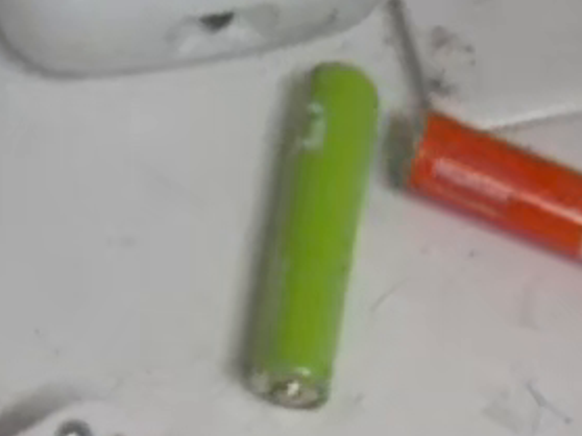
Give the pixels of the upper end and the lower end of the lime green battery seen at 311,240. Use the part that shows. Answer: 349,64 and 275,404
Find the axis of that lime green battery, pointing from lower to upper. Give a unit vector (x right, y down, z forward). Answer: [0.23, -0.82, 0.52]
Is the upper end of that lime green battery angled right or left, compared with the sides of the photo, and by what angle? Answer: 12 degrees right
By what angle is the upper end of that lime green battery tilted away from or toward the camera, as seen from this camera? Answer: 31 degrees away
